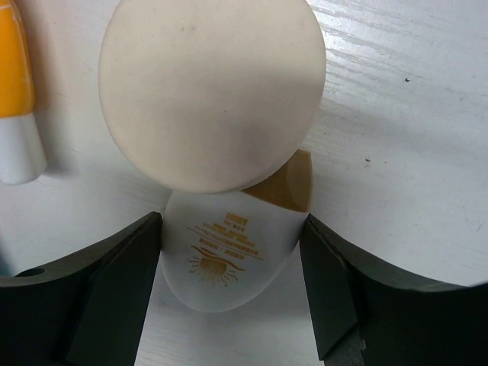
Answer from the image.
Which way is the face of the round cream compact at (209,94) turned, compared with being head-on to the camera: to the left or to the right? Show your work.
Normal (right, down, forward): x=-0.17, y=0.07, z=-0.98
Result: left
